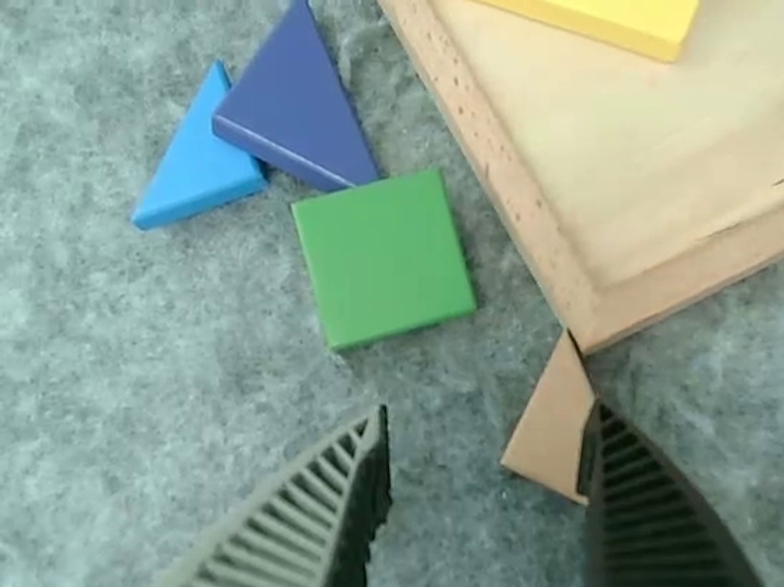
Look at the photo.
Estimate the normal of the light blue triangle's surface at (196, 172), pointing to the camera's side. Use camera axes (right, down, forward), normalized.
[-0.10, -0.32, -0.94]
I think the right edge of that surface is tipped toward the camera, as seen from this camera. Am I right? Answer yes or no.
Yes.
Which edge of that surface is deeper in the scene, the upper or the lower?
The upper edge.
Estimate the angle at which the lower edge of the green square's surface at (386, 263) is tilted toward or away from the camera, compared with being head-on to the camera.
Toward the camera by 12°.
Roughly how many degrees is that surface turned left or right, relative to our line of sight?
Left by 4°.
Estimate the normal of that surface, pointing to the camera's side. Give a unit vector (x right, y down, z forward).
[-0.06, -0.16, -0.99]
